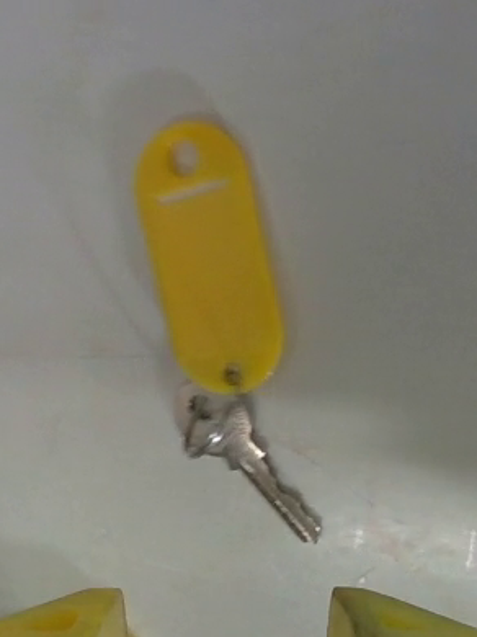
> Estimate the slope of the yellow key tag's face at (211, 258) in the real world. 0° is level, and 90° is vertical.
3°.
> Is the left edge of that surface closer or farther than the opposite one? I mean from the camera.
Farther.
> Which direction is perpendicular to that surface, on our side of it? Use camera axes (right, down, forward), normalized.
(-0.36, 0.15, -0.92)
